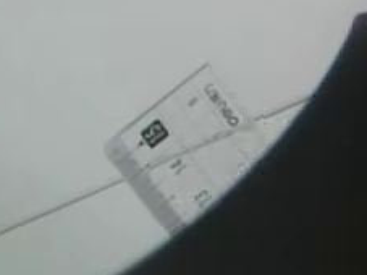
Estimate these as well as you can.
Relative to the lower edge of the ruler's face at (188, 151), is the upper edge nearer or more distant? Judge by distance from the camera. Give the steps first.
Normal (right, down, forward): [0.39, 0.19, -0.90]
Result: Nearer.
